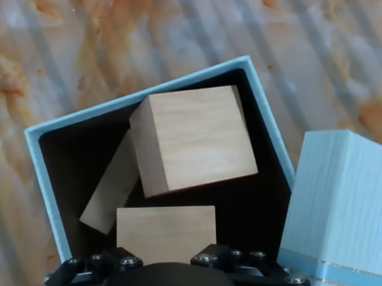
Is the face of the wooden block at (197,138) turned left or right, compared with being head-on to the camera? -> right
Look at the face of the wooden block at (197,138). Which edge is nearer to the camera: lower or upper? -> lower
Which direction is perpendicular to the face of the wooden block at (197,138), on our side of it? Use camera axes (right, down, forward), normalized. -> (0.29, -0.20, -0.94)
